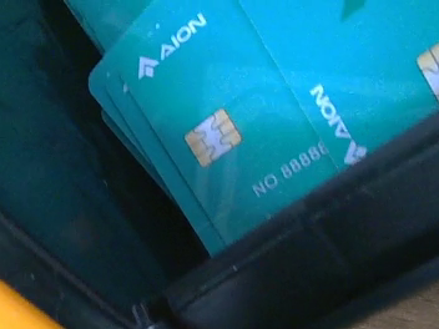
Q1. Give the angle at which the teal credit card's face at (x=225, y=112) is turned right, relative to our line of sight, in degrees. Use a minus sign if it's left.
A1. -12

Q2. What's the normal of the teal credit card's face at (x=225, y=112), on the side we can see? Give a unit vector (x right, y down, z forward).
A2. (-0.21, 0.06, -0.98)

